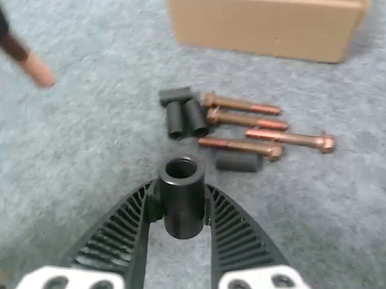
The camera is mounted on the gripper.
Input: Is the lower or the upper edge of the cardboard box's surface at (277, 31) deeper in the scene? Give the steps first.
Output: Normal (right, down, forward): (-0.31, 0.85, -0.42)
Result: Lower.
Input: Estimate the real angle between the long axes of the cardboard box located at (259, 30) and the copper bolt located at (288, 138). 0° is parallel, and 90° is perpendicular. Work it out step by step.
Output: Ends: right (361, 36); left (168, 25)
Axis, left to right (right, down, forward): (0.93, 0.18, -0.31)
Other ends: right (334, 145); left (245, 131)
Other axis, left to right: (0.94, 0.17, -0.30)
Result: 1 deg.
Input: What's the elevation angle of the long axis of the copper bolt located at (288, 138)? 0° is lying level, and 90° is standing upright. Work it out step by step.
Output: Ends: left (245, 131); right (334, 145)
Axis, right to left (right, down, forward): (-0.94, -0.17, 0.30)
Up: (-0.11, -0.49, -0.86)
Result: 4 deg.
